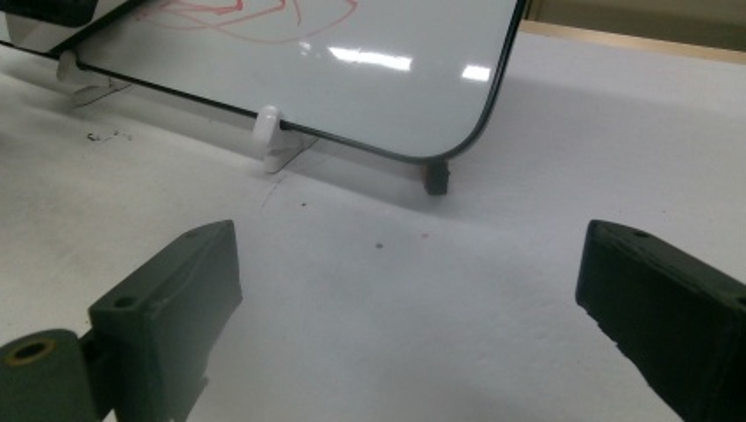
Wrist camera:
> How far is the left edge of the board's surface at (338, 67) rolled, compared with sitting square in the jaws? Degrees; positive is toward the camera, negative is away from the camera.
-21
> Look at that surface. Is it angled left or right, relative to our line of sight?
left
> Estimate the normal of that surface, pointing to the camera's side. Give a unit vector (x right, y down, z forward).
[-0.35, 0.03, -0.94]
